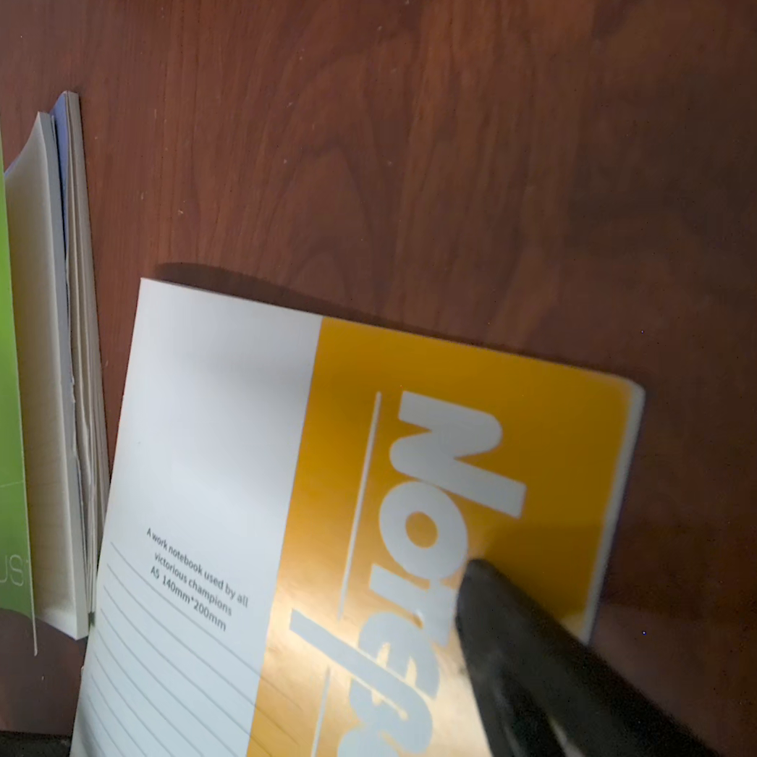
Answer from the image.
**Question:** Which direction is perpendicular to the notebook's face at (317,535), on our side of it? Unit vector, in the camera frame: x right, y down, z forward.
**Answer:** (-0.46, 0.03, -0.89)

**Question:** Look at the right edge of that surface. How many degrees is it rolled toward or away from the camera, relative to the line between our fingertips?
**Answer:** toward by 45 deg

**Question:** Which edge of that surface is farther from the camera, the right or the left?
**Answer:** left

